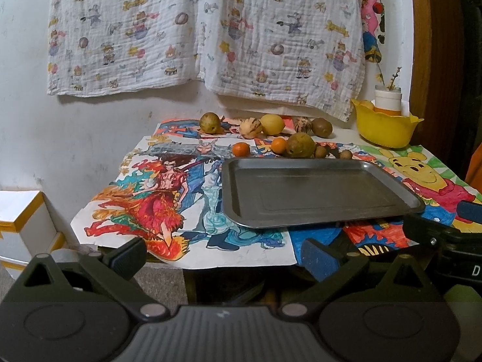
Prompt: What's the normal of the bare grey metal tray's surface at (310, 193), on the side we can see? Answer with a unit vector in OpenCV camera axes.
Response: (0.03, -0.88, -0.47)

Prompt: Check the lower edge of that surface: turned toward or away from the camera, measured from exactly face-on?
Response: Toward.

